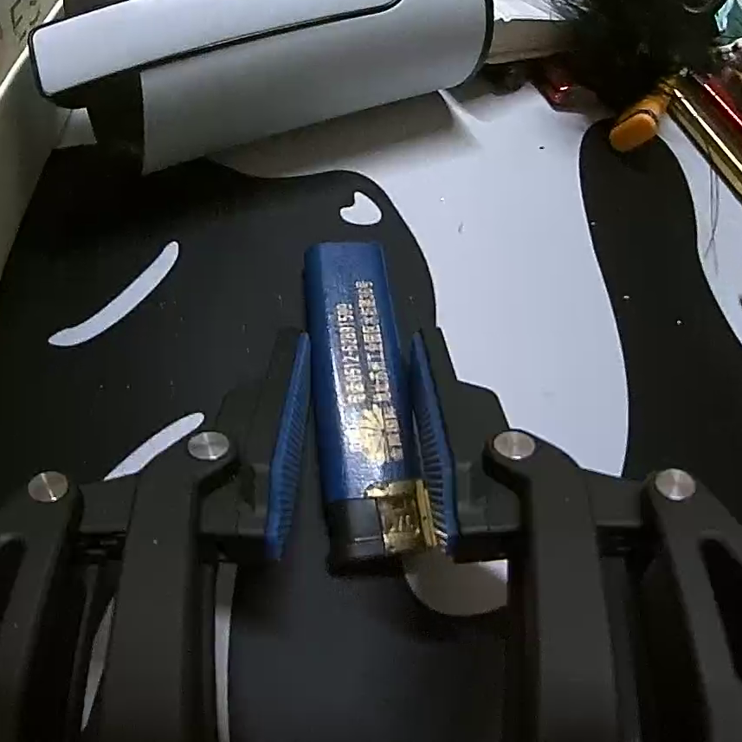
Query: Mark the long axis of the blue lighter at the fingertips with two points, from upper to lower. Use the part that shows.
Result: [339, 241] and [385, 563]
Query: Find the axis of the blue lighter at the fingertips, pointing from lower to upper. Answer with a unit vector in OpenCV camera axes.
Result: [-0.14, -0.93, 0.34]
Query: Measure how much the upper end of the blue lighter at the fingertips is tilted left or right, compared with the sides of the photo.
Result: left by 8°
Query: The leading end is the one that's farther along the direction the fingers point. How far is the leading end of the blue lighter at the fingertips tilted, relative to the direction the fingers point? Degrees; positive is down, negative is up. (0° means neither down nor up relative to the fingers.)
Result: -37
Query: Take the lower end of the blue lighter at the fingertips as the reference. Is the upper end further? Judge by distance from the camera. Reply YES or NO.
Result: YES
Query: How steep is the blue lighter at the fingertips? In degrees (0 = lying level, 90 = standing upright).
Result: 1°
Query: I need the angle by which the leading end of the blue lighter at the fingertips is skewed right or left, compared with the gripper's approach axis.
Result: left by 9°
